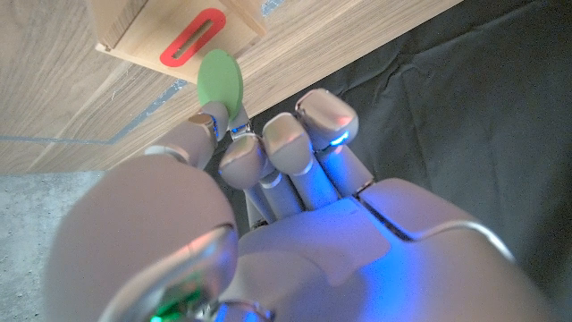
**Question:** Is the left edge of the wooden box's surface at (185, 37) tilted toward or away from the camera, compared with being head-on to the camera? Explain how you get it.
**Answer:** Normal (right, down, forward): x=0.31, y=0.94, z=-0.13
Result: Toward.

